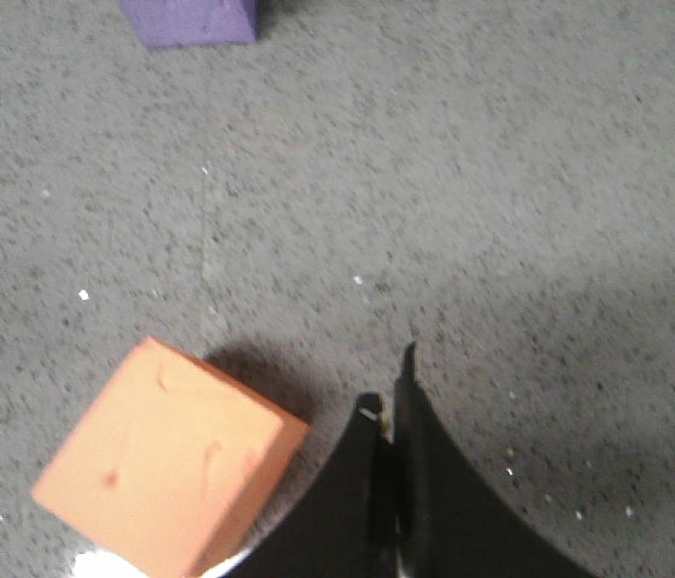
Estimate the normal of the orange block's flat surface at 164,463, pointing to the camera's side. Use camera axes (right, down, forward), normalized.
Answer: [-0.11, -0.28, -0.95]
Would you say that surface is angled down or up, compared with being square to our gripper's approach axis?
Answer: up
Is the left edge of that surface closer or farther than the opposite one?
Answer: farther
